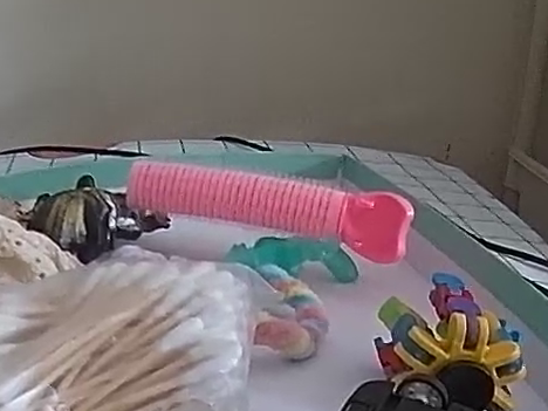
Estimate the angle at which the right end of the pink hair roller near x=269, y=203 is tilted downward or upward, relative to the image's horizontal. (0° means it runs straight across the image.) down by 11 deg
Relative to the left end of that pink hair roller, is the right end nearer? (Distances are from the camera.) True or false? true
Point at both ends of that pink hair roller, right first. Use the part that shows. x=408, y=236 and x=127, y=182
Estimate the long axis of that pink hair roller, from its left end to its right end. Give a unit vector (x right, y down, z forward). x=0.96, y=0.19, z=-0.20
